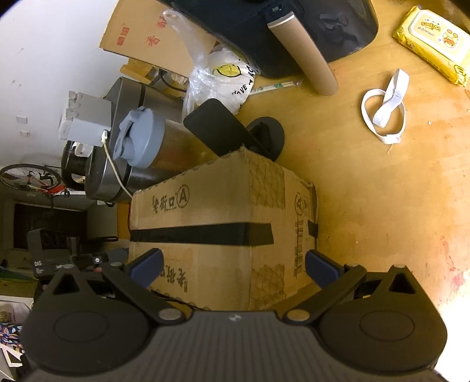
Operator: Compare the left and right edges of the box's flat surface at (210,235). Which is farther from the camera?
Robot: Left
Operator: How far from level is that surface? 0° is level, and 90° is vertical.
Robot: 1 degree
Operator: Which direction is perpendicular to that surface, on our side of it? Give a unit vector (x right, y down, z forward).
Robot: x=-0.64, y=-0.14, z=-0.76
